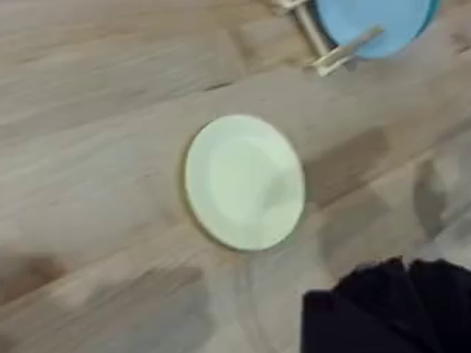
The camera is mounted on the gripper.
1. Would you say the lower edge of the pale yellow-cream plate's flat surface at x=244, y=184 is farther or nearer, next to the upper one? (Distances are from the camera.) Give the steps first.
Normal (right, down, forward): x=0.48, y=-0.23, z=-0.85
Result: nearer
